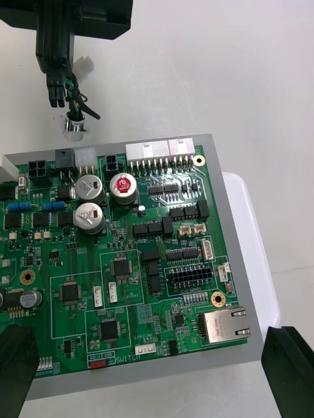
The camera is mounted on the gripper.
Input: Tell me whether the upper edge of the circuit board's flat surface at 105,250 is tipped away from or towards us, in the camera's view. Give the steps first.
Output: Normal (right, down, forward): [0.05, -0.31, -0.95]
Result: Away from us
